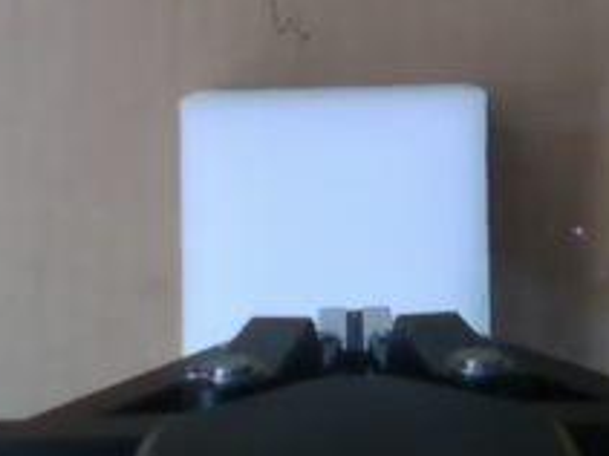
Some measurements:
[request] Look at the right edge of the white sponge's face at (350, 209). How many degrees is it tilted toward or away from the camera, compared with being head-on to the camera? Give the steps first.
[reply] Normal (right, down, forward): x=-0.13, y=0.11, z=-0.99
Result: 5° toward the camera.
